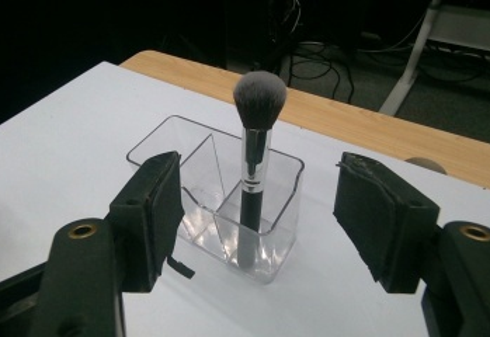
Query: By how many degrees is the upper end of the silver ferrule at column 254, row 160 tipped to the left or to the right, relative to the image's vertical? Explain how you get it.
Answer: Ends: upper column 257, row 128; lower column 251, row 192
Result: 6° right.
